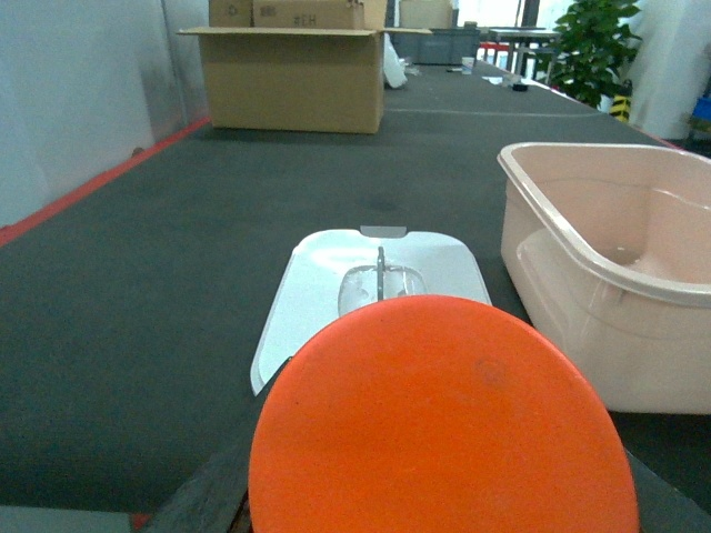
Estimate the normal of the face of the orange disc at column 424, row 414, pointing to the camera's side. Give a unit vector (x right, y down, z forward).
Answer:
x=-0.12, y=-0.23, z=-0.97
